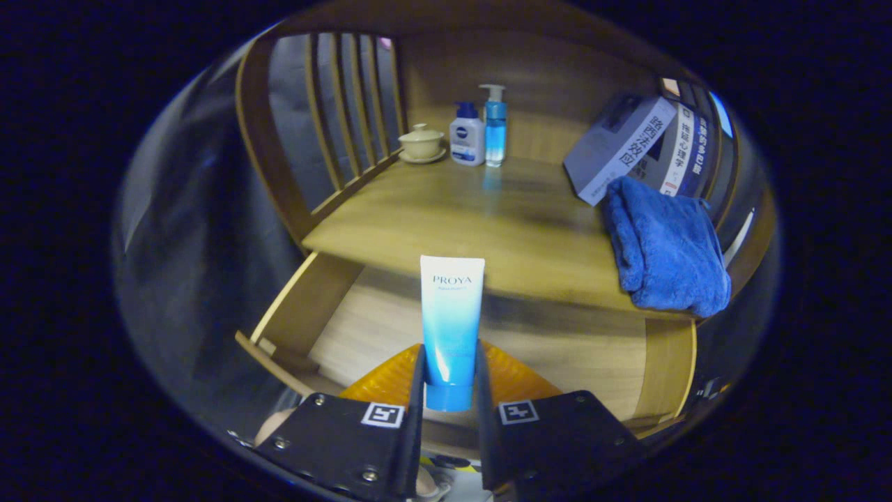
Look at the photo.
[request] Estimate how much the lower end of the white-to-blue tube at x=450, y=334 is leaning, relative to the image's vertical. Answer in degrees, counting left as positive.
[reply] 3
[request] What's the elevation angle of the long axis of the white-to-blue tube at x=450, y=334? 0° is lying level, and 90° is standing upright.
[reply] 36 degrees
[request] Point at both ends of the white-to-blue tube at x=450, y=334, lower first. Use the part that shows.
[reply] x=446, y=411 and x=453, y=256
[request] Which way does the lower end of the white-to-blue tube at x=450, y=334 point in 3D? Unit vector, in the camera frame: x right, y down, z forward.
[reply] x=-0.04, y=0.99, z=-0.10
